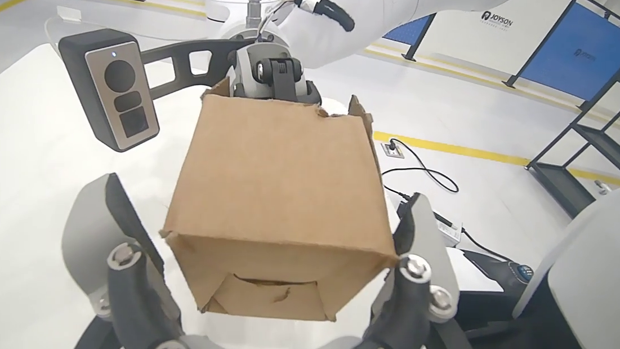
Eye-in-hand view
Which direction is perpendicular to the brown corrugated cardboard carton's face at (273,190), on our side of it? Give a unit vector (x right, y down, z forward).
[0.17, -0.60, -0.78]
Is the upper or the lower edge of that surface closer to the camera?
lower
